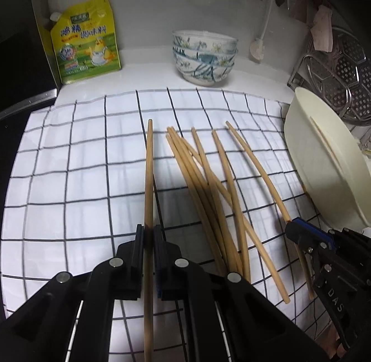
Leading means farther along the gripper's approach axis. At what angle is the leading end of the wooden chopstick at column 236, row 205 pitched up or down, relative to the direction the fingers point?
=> 48 degrees up
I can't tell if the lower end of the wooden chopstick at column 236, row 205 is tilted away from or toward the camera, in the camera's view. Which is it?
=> toward
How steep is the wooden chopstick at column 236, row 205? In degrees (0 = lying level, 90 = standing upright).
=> 0 degrees
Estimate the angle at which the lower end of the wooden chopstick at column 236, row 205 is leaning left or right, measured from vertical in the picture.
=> 12 degrees right
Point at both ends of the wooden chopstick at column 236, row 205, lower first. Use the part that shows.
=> column 246, row 283 and column 213, row 129
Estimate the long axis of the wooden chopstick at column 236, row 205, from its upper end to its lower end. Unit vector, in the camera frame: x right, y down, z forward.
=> [0.13, 0.88, -0.46]
